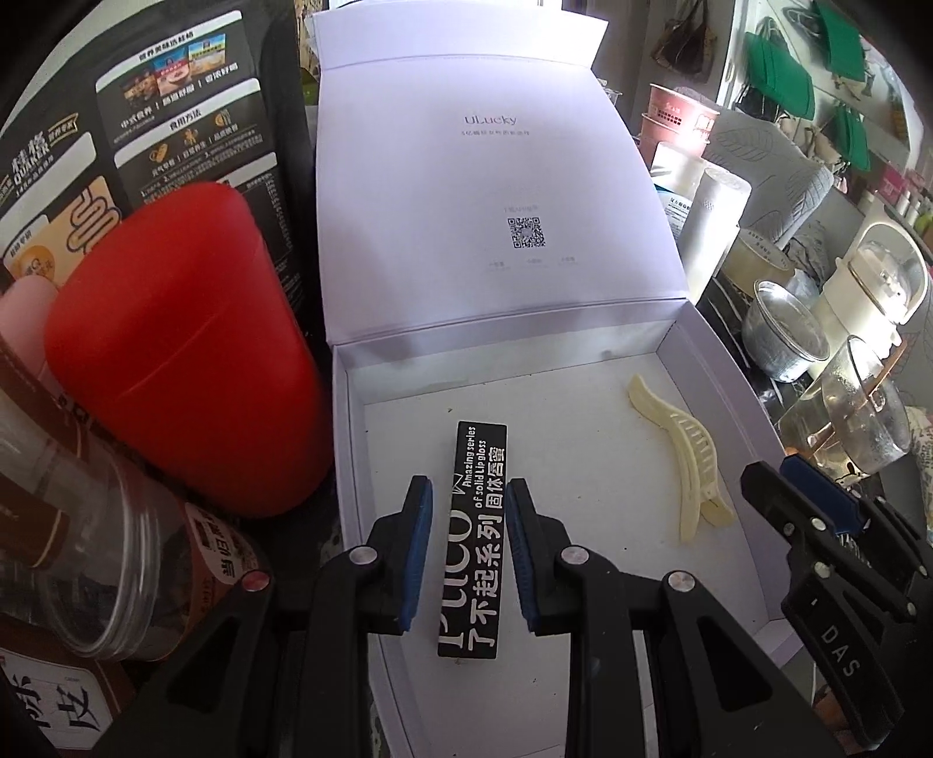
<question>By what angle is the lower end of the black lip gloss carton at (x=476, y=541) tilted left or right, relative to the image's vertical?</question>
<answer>left by 4°</answer>
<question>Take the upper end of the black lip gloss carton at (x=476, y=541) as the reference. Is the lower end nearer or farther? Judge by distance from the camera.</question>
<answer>nearer</answer>
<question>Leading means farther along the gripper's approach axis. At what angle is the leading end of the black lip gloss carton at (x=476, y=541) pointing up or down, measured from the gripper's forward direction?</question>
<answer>up by 42°</answer>
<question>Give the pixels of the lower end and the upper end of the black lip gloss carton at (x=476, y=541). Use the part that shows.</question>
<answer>(x=468, y=659) and (x=483, y=421)</answer>
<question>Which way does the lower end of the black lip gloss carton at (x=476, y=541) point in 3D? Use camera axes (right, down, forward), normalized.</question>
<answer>[-0.07, 0.82, -0.57]</answer>
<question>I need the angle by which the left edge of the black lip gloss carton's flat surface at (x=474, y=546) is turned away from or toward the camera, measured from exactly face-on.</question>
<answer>toward by 3°</answer>
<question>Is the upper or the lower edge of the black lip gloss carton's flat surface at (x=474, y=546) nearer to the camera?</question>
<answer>lower</answer>
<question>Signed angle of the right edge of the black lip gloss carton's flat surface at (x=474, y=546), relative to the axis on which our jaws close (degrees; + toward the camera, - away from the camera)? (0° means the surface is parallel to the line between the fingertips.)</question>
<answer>-1</answer>
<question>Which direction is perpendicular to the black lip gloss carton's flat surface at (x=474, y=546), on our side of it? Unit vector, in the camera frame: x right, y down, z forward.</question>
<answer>[0.03, -0.57, -0.82]</answer>
